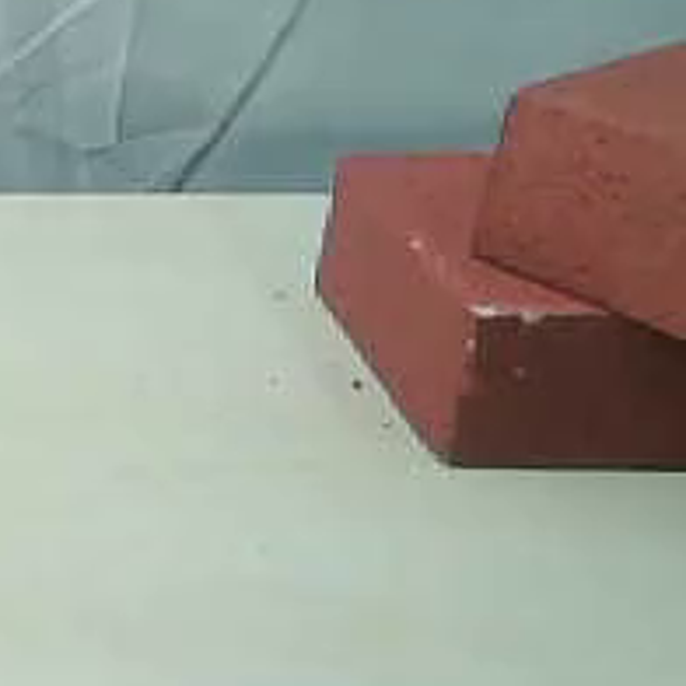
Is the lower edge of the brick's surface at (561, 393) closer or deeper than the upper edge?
Deeper
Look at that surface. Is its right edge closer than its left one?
No
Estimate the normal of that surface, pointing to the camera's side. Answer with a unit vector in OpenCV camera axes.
(0.31, 0.50, -0.81)
